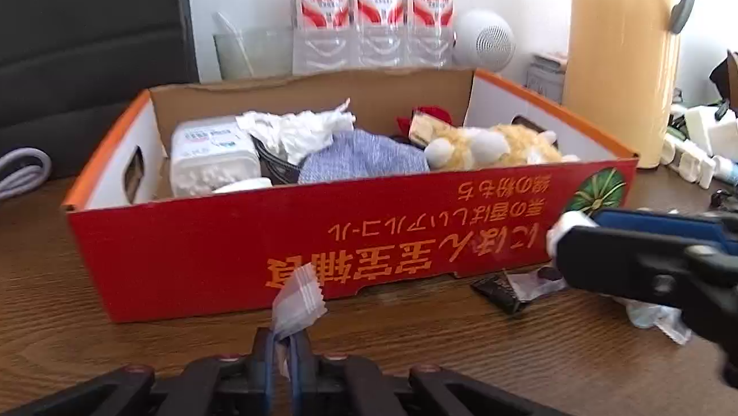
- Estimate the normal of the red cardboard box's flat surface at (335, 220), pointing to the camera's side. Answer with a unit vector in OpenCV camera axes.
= (0.29, 0.53, -0.79)
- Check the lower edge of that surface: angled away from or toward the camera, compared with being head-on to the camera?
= Away
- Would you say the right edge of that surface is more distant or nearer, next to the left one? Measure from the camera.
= More distant
